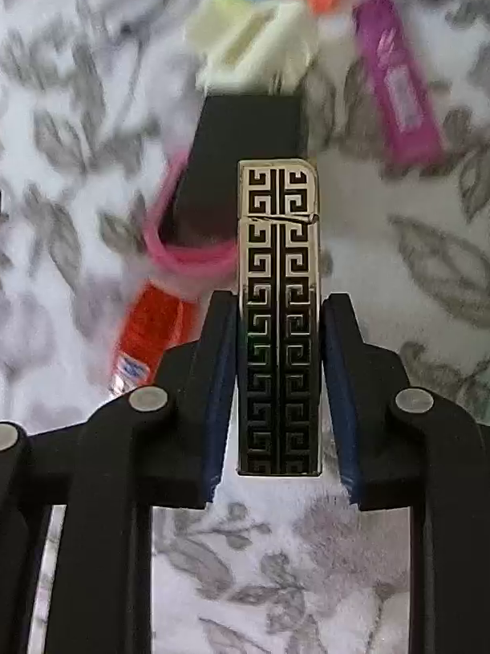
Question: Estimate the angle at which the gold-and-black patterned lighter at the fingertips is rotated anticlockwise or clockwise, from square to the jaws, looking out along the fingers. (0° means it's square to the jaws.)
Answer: 1 degree anticlockwise

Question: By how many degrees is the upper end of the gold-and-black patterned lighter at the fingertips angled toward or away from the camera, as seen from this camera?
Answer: 2 degrees away

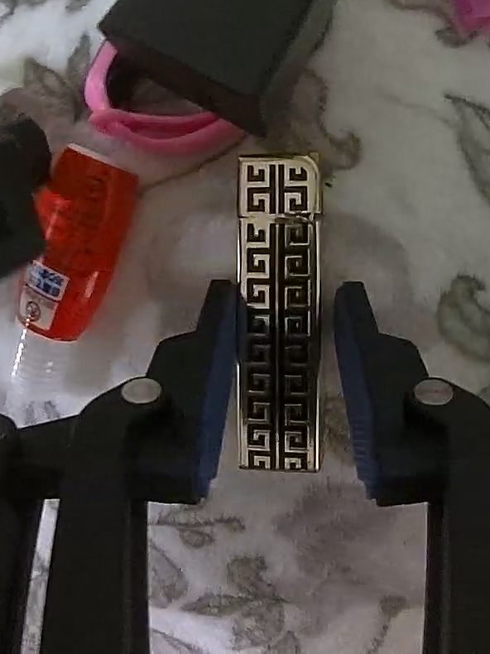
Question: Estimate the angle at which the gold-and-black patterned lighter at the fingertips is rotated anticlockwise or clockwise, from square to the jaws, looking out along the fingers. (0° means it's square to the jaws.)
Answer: 1 degree anticlockwise

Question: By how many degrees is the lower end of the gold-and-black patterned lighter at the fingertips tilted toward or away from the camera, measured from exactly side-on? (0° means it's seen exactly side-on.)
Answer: 5 degrees away

